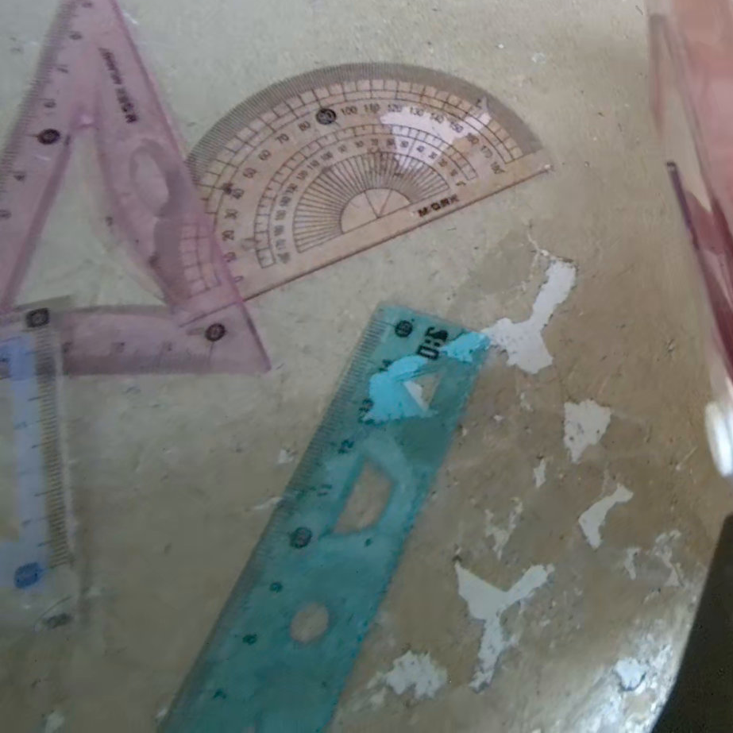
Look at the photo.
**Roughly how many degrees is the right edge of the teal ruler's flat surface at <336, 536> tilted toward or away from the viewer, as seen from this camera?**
Toward by 20°.

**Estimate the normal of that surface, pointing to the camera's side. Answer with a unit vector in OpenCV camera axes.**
x=-0.32, y=-0.15, z=-0.94

